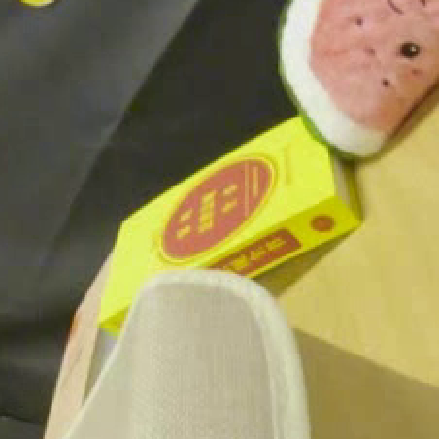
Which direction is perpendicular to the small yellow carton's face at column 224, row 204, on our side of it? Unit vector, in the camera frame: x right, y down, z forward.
(-0.63, -0.59, -0.50)
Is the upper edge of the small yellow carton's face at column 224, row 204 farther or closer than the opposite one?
Farther.
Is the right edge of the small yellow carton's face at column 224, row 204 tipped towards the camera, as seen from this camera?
Yes.
